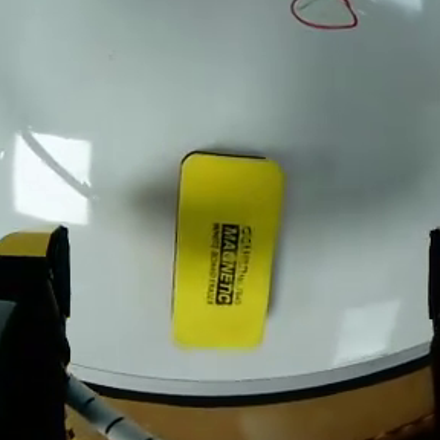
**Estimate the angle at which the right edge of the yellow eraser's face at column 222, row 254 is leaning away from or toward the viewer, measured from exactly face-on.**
away from the viewer by 7 degrees

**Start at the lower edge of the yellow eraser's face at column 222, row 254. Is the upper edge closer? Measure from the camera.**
yes

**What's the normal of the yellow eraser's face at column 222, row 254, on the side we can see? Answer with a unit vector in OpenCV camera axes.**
[0.10, 0.25, -0.96]

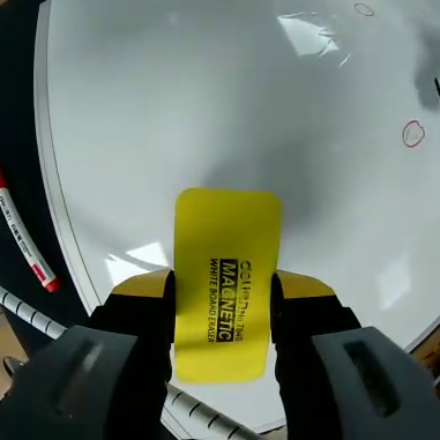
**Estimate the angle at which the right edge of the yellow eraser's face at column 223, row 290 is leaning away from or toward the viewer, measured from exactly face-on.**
away from the viewer by 4 degrees

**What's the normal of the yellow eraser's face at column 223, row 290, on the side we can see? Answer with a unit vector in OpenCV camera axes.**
[0.05, 0.05, -1.00]

